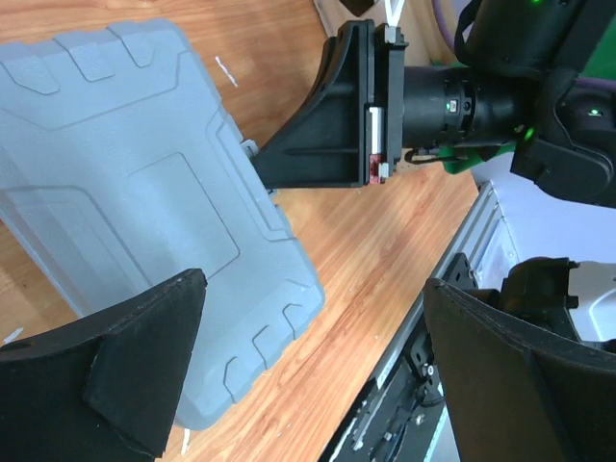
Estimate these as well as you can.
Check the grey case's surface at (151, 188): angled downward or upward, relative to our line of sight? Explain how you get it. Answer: Normal (right, down, forward): (0.67, -0.14, -0.73)
Result: Upward.
